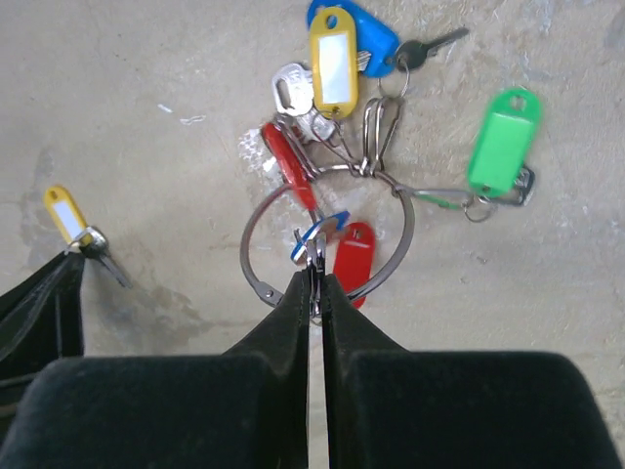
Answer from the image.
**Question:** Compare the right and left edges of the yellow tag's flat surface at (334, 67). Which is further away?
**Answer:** The left edge.

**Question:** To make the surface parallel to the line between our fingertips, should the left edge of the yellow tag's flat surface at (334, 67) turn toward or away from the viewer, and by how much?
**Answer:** Turn it toward the viewer by 14°.

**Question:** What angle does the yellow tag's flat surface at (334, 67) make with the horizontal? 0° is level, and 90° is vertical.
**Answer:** 4°.

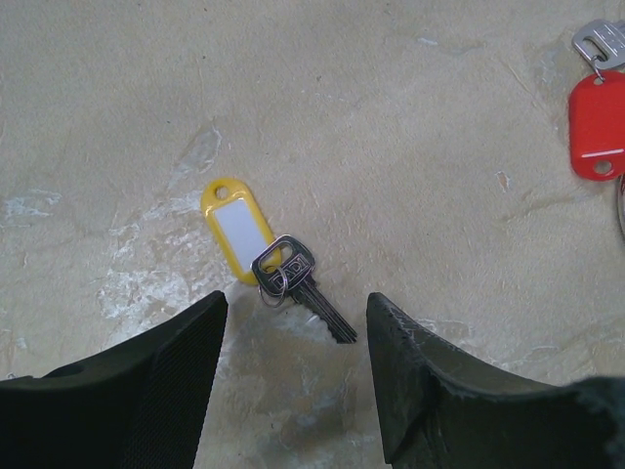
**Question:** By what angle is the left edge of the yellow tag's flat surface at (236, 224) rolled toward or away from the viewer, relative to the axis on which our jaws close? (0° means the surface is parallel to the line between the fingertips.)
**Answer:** Away from the viewer by 1°.

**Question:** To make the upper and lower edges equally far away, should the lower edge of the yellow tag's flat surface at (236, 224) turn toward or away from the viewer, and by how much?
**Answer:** Turn it away from the viewer by 10°.

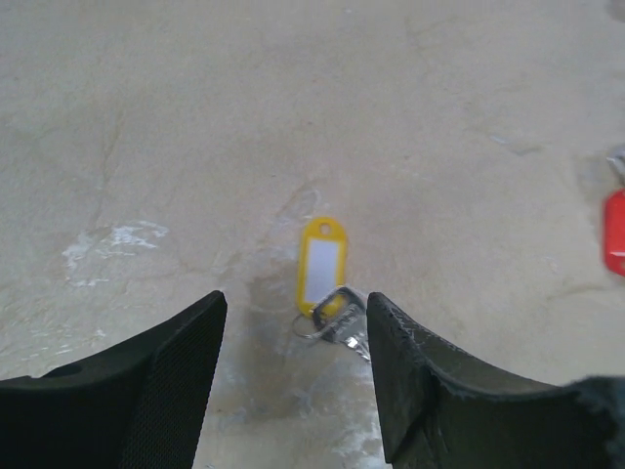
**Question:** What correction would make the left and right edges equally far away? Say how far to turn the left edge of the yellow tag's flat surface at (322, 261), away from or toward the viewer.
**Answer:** Turn it away from the viewer by 8°.

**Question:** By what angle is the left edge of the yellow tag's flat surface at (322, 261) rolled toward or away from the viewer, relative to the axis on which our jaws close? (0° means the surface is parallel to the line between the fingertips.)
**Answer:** Toward the viewer by 6°.

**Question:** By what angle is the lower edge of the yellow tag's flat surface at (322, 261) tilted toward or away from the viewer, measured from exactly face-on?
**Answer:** Toward the viewer by 7°.

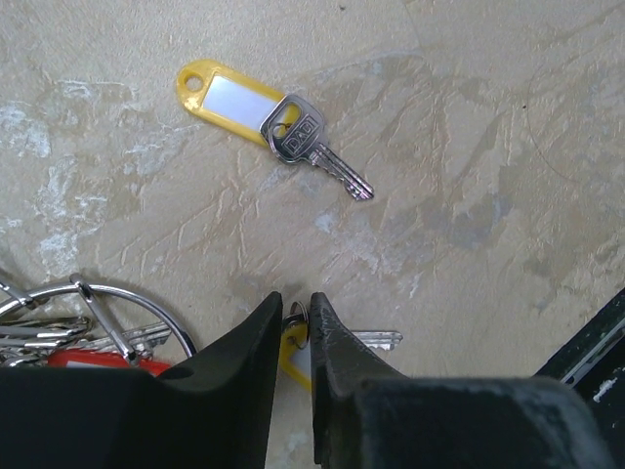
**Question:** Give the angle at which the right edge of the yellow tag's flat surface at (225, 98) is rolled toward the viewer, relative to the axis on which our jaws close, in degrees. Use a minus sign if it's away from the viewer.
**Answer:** -12

